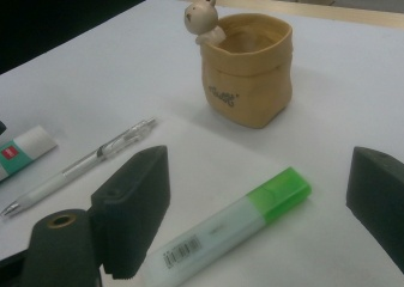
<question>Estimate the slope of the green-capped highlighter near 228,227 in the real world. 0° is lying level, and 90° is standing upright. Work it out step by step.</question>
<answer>Ends: right 304,177; left 143,282
Axis, left to right (right, down, forward): x=0.87, y=-0.48, z=0.16
Up: x=-0.22, y=-0.67, z=-0.71
Result: 1 degree</answer>
